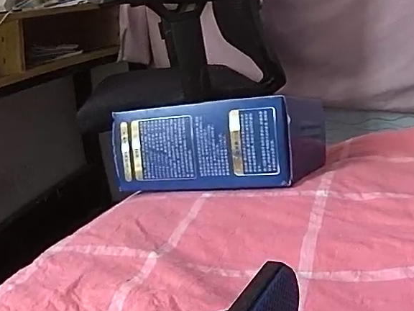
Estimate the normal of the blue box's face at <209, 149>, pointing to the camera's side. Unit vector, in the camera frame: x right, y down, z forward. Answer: (-0.44, 0.13, -0.89)
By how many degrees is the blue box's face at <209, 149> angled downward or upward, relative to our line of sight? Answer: 8° downward.
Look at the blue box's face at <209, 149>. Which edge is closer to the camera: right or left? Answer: The right edge.
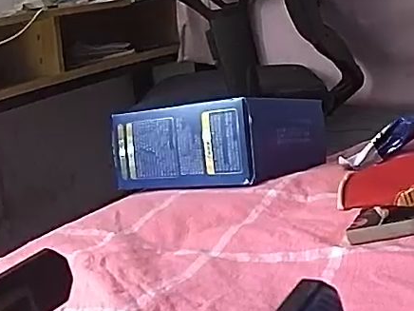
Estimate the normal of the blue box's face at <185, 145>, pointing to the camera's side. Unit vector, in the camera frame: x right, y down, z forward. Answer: (-0.63, 0.09, -0.77)
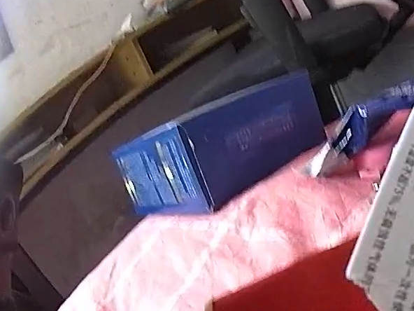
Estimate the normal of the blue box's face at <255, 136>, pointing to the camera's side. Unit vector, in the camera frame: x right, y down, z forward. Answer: (0.46, -0.11, -0.88)
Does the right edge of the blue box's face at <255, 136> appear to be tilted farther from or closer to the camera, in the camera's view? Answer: Farther from the camera.
